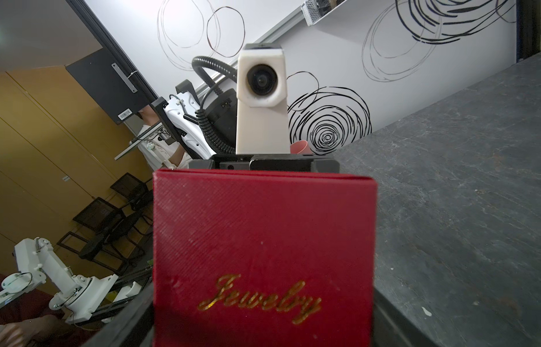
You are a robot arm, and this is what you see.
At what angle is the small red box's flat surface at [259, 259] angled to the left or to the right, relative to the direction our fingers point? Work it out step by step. Normal (right, down, forward): (0.05, 0.02, -1.00)
Fingers: (-0.05, -0.45, 0.89)
Result: Left by 1°.
